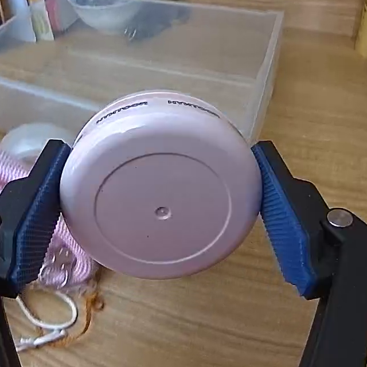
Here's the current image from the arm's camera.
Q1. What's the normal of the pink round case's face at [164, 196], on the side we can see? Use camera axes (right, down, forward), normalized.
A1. (0.14, 0.45, -0.88)

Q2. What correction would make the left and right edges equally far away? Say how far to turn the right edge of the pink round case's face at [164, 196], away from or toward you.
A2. turn it 5 degrees toward me

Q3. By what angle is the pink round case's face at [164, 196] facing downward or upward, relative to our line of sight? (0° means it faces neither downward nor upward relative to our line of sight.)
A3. 29 degrees downward

